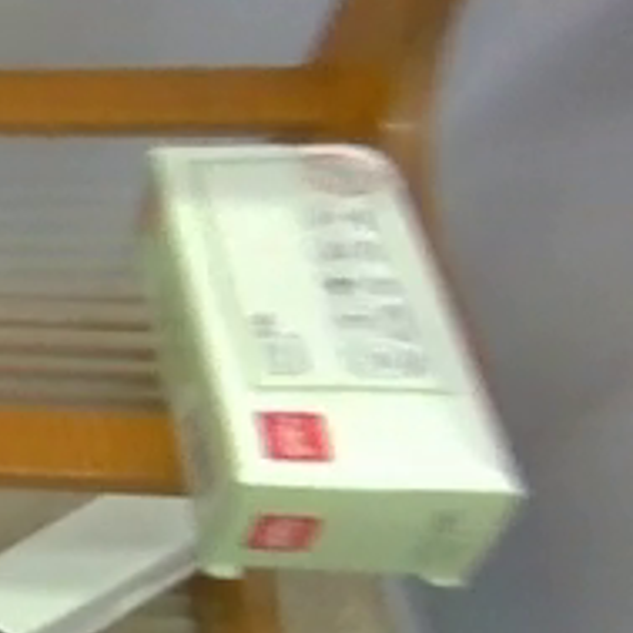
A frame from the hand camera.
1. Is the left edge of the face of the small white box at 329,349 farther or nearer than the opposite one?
Nearer.
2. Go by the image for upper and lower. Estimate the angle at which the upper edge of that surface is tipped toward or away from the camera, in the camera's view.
Away by 43°.
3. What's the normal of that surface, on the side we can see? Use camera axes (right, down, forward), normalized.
[0.30, -0.66, -0.69]
